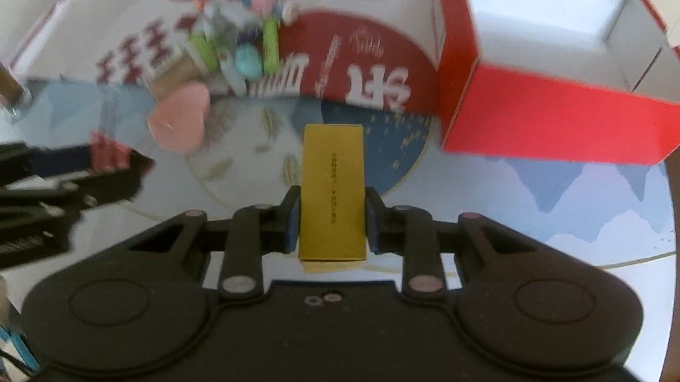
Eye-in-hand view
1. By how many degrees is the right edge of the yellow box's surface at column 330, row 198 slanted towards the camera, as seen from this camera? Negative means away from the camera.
0
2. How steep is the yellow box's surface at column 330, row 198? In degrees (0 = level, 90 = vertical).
7 degrees
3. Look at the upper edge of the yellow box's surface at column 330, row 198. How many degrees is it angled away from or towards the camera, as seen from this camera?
away by 24 degrees
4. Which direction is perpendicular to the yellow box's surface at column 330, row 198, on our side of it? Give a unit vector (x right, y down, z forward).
(0.02, -0.42, -0.91)
